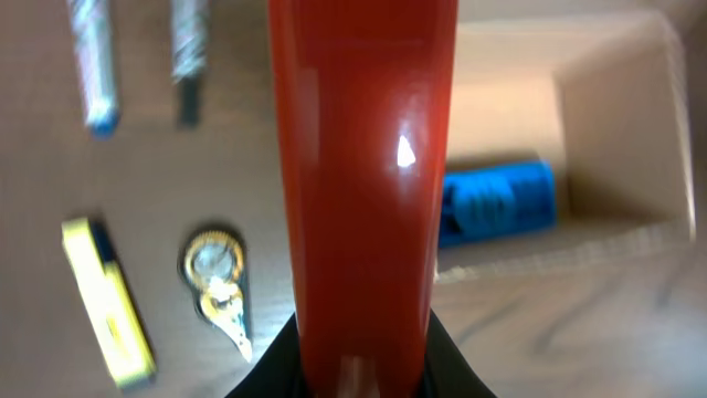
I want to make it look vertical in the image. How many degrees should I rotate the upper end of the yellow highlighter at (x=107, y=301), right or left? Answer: turn it right by 20°
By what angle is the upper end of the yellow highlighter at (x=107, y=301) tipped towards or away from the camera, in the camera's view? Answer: towards the camera by 7°
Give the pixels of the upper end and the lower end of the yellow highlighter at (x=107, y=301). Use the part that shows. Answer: (x=77, y=219) and (x=138, y=385)
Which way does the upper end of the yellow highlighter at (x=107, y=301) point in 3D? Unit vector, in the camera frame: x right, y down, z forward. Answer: x=-0.29, y=-0.95, z=-0.07
